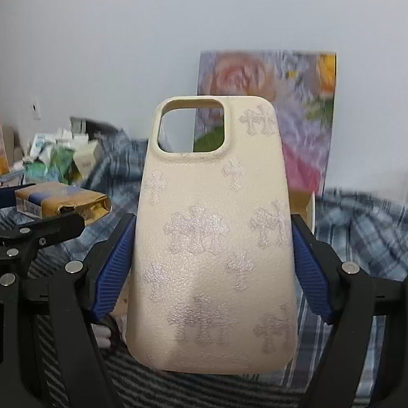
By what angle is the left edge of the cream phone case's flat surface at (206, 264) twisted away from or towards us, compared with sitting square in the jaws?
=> Away from us by 4°
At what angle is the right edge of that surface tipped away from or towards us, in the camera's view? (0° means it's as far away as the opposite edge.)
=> Towards us by 5°
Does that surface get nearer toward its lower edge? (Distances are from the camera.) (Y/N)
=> Y
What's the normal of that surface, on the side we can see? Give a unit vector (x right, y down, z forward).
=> (-0.09, -0.38, -0.92)
